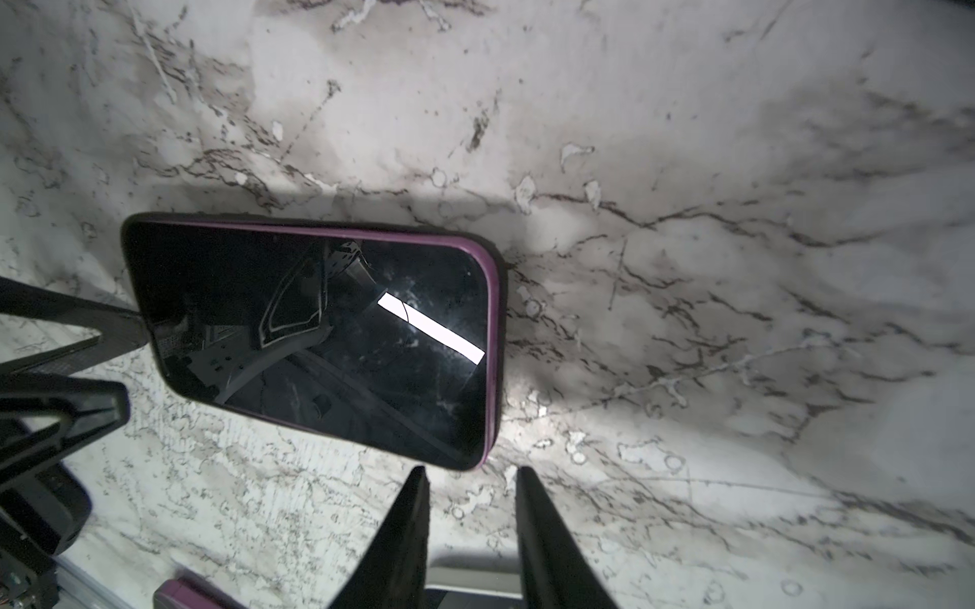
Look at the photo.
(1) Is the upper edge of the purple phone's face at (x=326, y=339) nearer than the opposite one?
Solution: yes
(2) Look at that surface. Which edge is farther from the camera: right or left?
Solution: the left edge
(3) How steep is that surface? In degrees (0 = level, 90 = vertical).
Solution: 2 degrees
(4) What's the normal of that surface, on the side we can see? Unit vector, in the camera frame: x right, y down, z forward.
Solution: [-0.23, 0.32, -0.92]
